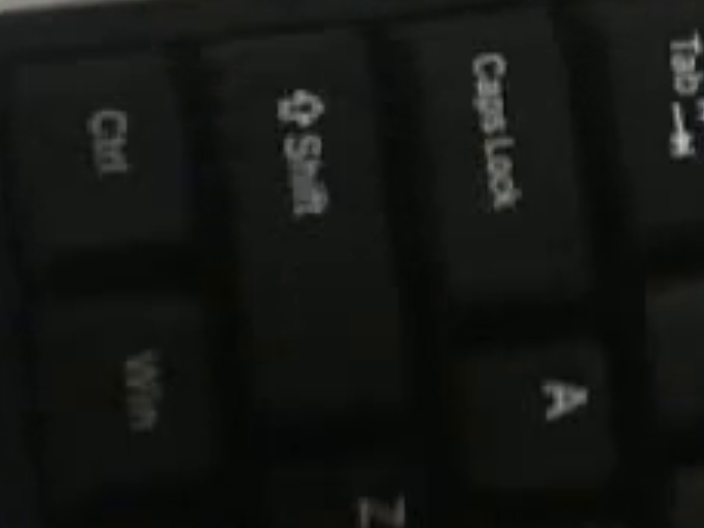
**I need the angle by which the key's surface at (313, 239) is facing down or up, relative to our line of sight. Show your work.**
Normal (right, down, forward): [-0.13, -0.18, -0.98]
Result: 11 deg up

